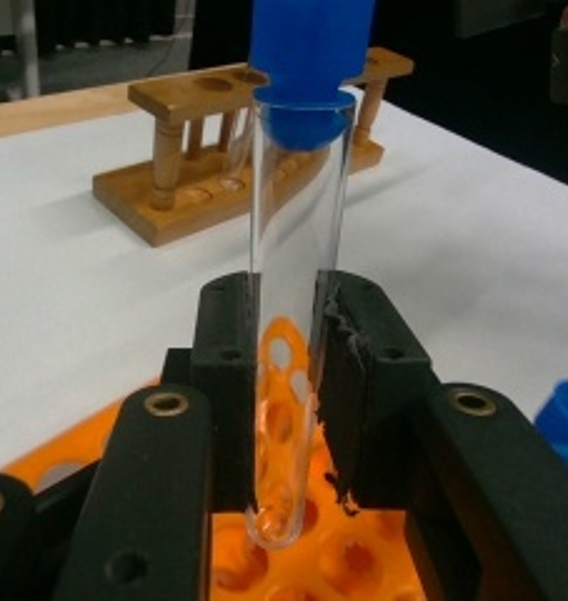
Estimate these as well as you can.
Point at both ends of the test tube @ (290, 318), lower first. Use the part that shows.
(273, 547) and (306, 92)
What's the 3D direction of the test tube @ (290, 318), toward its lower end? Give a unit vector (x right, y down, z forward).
(-0.05, 0.86, 0.50)
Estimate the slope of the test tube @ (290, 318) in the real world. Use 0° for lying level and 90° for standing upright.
76°
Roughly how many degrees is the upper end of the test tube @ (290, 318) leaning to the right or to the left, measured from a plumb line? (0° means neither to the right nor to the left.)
12° to the left
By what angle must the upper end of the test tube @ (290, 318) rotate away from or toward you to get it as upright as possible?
Turn it 8° toward me
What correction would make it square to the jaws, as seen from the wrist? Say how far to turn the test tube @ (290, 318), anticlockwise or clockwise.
Turn it 1° anticlockwise
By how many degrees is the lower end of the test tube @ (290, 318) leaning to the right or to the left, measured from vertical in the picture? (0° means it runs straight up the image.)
4° to the left
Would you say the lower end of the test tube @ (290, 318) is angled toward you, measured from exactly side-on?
No
